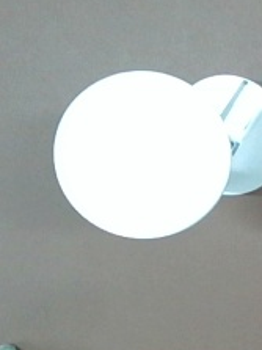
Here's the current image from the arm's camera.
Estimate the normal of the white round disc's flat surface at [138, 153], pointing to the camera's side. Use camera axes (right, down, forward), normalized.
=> x=-0.23, y=-0.11, z=-0.97
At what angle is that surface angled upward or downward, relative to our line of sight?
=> Up by 9°
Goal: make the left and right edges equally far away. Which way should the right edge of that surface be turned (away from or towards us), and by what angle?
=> Turn it away from us by 13°
